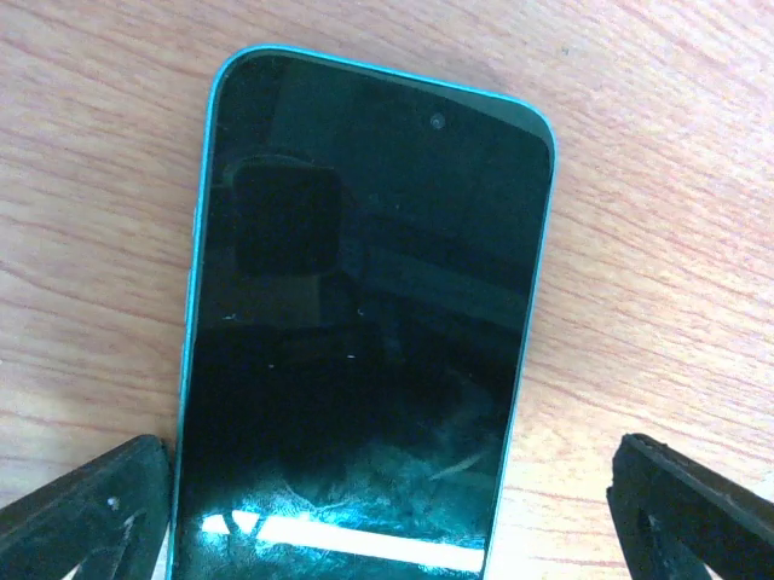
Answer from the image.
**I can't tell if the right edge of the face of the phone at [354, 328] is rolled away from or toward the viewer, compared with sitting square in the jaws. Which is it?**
Away from the viewer

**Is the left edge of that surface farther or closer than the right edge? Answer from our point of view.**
Closer

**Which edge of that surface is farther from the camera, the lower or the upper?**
The lower edge

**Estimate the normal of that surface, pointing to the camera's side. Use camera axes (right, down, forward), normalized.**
x=0.24, y=0.13, z=-0.96

